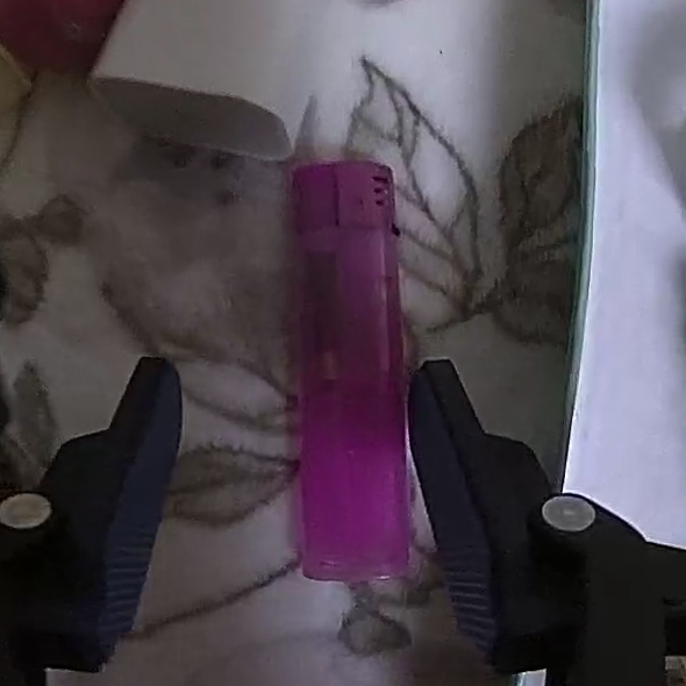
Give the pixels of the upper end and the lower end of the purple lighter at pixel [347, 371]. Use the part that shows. [336, 161] and [355, 580]
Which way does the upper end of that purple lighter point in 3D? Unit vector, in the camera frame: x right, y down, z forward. (-0.05, -0.99, 0.12)
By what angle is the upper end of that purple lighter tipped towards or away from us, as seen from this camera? Away by 5°.
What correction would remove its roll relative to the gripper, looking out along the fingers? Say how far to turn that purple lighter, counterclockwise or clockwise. Turn it CW by 2°.
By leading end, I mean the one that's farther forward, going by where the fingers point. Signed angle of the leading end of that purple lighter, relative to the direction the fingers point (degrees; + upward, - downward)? 56
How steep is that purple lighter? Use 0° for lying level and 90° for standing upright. 1°.
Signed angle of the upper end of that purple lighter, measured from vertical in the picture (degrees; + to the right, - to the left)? -3
